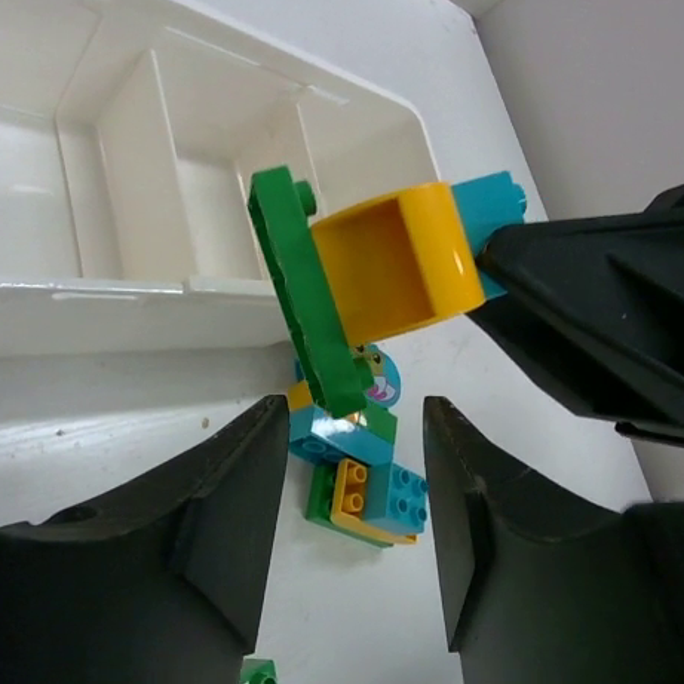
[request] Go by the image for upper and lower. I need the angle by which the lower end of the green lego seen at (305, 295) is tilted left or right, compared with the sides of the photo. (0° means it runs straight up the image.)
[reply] Right by 18°.
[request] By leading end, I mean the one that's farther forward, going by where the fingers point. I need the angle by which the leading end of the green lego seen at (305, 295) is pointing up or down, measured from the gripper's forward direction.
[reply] Up by 41°.
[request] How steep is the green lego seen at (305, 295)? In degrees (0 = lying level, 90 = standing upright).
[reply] 6°.
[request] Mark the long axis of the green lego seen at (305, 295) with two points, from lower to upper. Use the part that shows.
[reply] (345, 415) and (264, 170)
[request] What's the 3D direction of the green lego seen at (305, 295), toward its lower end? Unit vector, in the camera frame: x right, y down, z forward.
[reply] [0.31, 0.95, 0.00]
